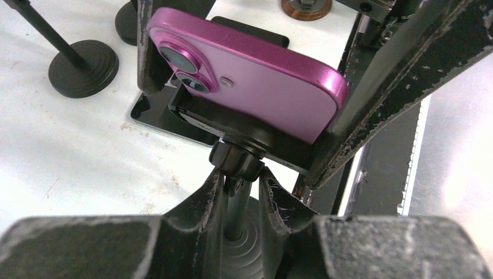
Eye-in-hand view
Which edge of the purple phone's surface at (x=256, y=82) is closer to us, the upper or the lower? Upper.
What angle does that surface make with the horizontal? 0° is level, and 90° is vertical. 87°.
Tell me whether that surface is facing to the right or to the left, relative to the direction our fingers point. Left.
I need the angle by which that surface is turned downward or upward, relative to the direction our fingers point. 21° down.
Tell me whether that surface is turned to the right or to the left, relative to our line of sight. Left.
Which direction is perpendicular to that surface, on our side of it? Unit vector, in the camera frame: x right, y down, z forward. (-0.40, 0.87, -0.29)
